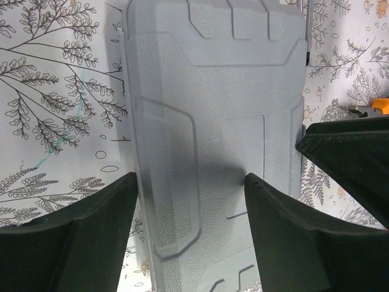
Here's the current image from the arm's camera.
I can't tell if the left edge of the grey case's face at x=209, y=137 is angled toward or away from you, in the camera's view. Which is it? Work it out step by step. Normal (right, down, forward): (0.43, 0.16, -0.89)
Result: toward me
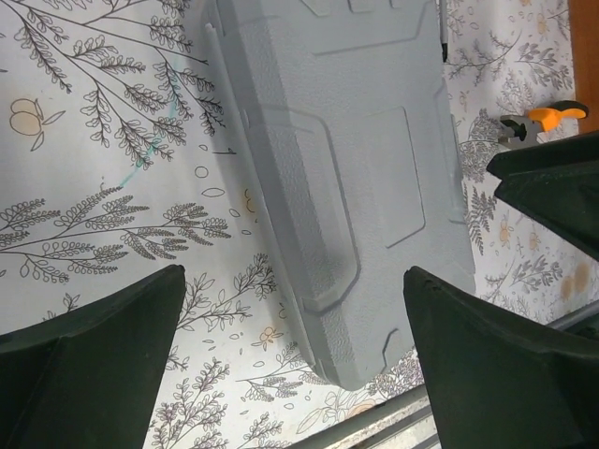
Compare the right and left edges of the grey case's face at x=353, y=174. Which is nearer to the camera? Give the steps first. Normal (right, down, forward): (0.54, 0.08, -0.84)
Result: the left edge
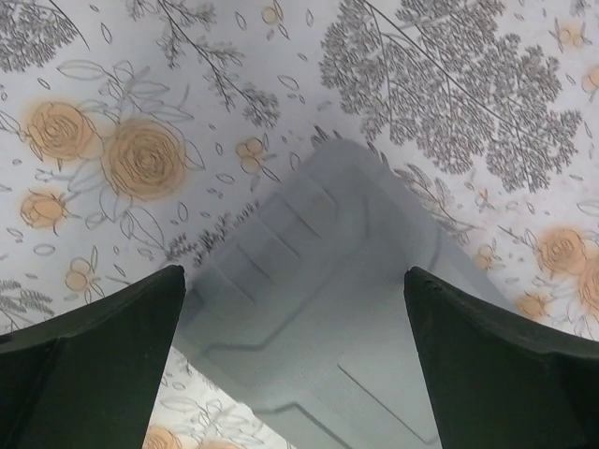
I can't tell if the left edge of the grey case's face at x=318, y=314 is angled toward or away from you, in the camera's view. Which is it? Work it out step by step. Normal (right, down, forward): (0.11, 0.17, -0.98)
Result: toward me
